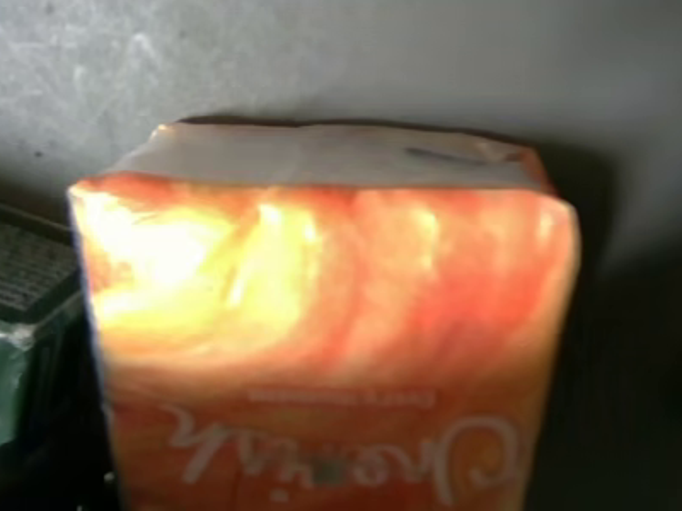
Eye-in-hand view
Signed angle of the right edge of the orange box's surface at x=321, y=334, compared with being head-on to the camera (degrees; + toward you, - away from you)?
9
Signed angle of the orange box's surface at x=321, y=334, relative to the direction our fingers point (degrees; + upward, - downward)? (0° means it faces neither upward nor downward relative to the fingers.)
10
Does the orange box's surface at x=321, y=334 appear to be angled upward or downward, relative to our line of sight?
down
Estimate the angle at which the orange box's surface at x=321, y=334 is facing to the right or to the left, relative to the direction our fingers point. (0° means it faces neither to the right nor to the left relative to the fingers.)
right by 3°
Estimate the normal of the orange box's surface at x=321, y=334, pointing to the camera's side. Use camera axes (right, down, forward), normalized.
x=-0.11, y=0.35, z=-0.93
